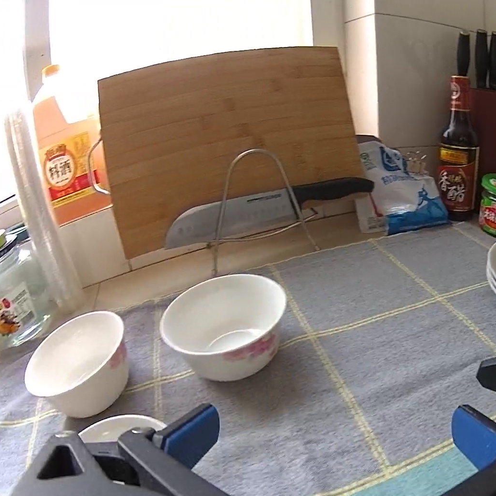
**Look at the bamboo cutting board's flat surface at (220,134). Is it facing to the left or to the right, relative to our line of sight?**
to the right

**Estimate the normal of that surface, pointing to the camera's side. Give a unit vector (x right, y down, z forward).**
x=0.22, y=0.05, z=-0.97

